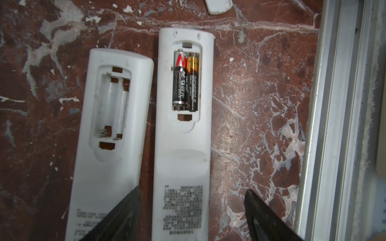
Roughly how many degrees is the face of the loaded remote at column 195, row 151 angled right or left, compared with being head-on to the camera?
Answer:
8 degrees right
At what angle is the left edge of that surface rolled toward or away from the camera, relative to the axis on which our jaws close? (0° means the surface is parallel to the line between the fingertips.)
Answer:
6 degrees toward the camera
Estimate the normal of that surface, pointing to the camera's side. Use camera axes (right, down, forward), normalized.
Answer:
x=0.12, y=0.00, z=-0.99
